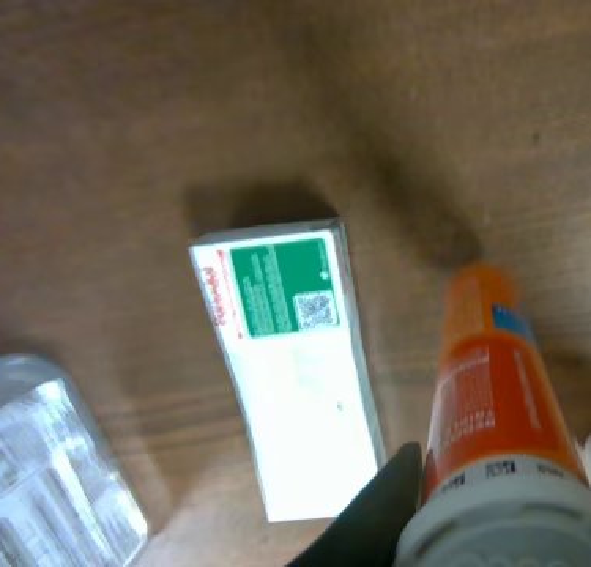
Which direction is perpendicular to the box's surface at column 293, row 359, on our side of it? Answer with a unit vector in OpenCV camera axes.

x=-0.31, y=0.28, z=-0.91

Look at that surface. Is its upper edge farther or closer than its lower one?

closer

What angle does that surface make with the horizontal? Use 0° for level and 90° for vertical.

2 degrees

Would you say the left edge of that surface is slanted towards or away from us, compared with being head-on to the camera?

away from us

